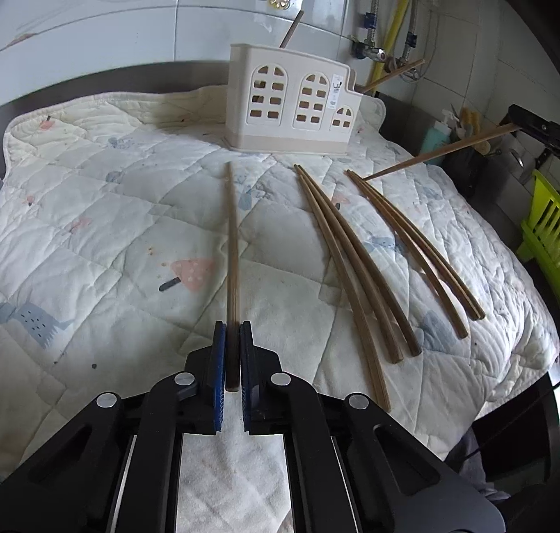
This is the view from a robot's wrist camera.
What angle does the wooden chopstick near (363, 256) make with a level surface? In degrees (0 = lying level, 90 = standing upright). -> 0 degrees
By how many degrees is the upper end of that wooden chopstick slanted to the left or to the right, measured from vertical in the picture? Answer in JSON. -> {"direction": "left", "degrees": 33}
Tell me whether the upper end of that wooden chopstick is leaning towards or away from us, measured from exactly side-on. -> Away
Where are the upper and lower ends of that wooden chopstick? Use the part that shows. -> (295, 166) and (418, 354)
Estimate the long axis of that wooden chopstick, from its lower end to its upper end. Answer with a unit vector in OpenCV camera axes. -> [-0.33, -0.75, 0.57]
